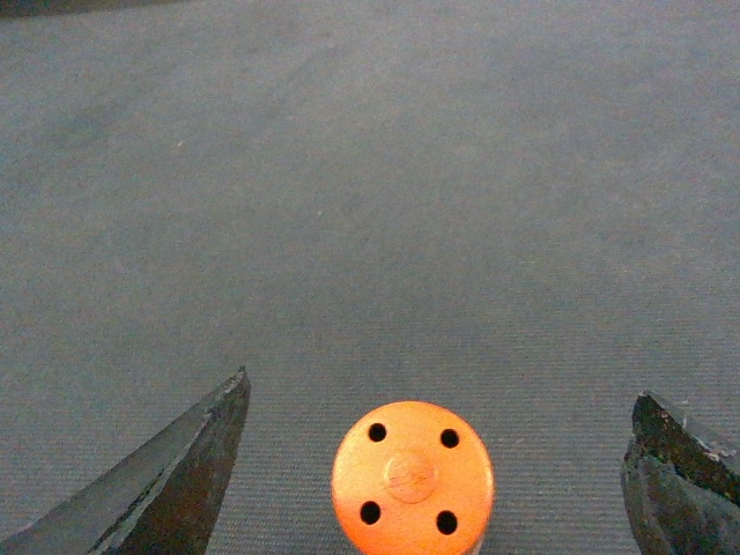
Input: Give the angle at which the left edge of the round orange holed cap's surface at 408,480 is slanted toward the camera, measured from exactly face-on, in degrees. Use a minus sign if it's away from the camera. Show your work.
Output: Normal (right, down, forward): x=-0.12, y=-0.65, z=-0.75
Result: -3
